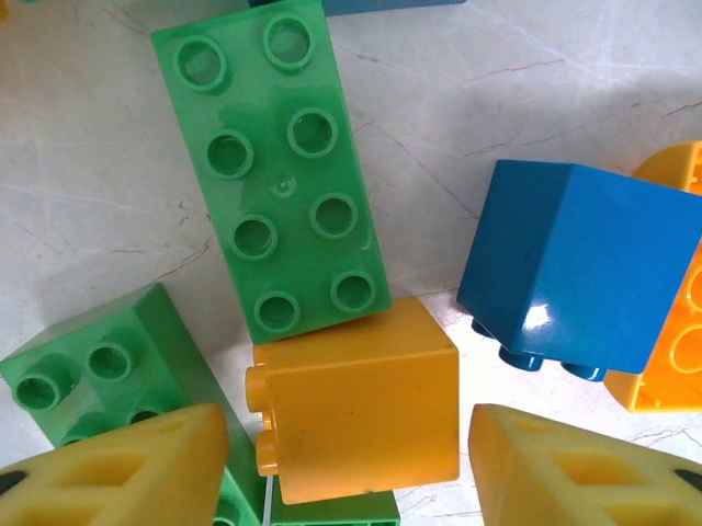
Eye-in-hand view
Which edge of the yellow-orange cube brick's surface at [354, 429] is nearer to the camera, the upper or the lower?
the upper edge
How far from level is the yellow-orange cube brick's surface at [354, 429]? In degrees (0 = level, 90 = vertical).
1 degree
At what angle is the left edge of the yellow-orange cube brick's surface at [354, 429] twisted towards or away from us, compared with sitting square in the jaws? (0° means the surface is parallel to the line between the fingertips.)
5 degrees towards us
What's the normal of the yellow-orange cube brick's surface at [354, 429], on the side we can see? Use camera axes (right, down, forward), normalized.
x=0.11, y=0.24, z=-0.97
